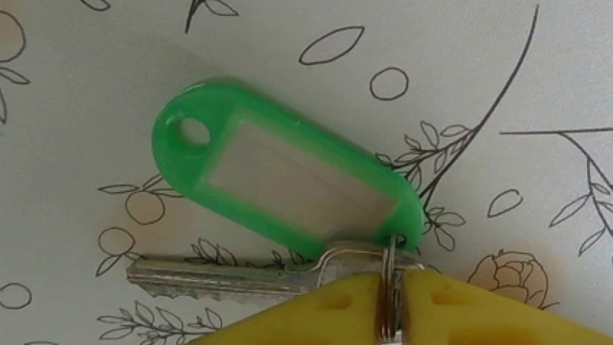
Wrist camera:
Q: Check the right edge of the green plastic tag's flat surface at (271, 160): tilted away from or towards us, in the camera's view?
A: towards
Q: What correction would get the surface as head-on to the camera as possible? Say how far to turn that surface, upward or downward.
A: turn it up by 27 degrees
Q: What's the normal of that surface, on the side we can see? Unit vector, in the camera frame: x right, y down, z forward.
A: (-0.12, 0.47, -0.87)
